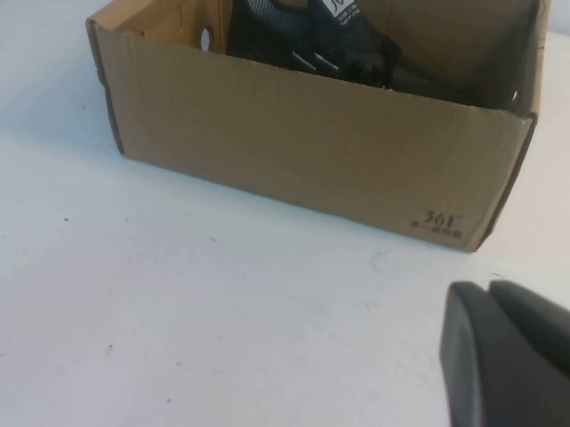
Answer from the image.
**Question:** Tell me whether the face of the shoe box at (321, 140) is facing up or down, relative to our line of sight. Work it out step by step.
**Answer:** Normal (right, down, forward): (-0.35, 0.68, -0.65)
Result: down

